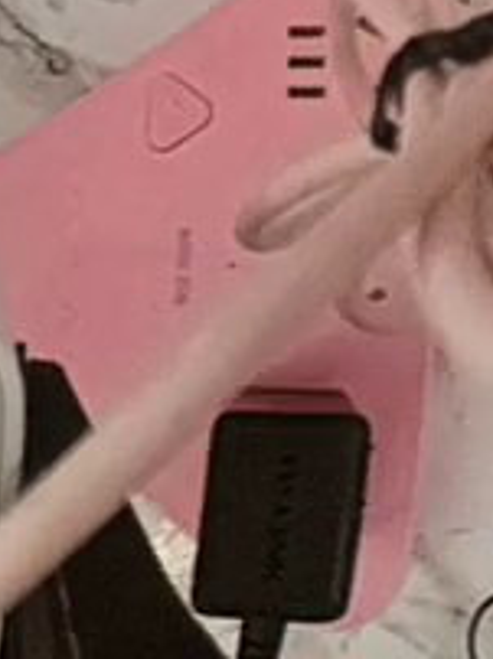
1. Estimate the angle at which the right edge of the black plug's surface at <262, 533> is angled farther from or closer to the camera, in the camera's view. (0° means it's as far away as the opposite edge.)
closer to the camera by 2 degrees
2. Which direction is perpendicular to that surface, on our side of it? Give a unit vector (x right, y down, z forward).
x=-0.05, y=0.00, z=-1.00
